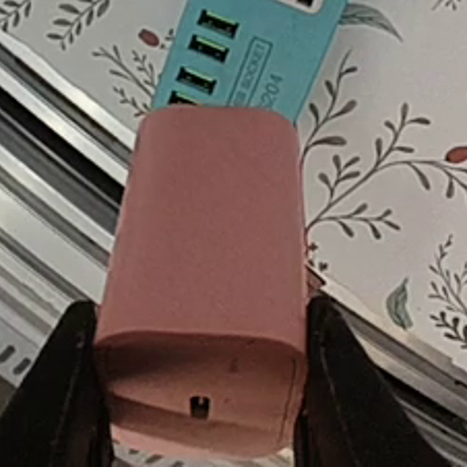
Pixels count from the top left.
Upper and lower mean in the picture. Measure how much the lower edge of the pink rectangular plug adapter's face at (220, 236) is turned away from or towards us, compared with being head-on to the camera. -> 40 degrees towards
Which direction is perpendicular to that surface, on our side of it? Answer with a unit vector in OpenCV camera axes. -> (0.06, -0.64, -0.76)
